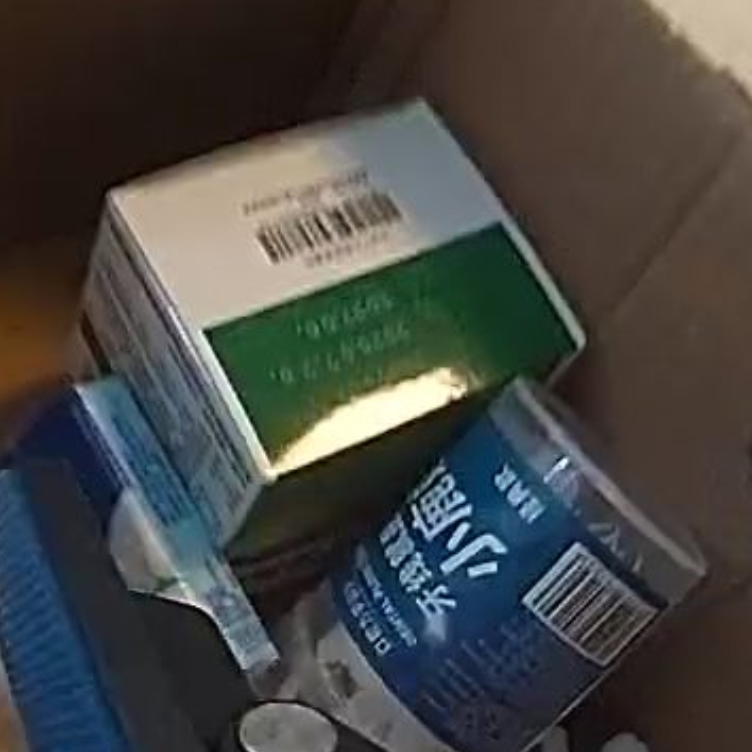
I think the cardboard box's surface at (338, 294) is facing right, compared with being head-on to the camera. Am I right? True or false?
True
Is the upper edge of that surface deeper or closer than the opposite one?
Deeper
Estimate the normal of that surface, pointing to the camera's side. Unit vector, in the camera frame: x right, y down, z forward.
x=0.34, y=-0.50, z=-0.80
